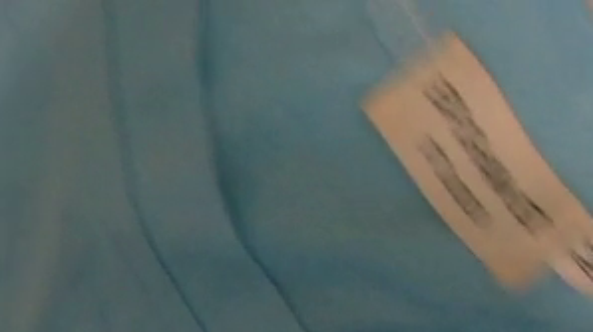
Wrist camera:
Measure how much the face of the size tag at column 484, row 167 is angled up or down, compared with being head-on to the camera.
5° down.
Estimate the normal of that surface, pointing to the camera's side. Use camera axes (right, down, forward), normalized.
[0.03, 0.06, -1.00]
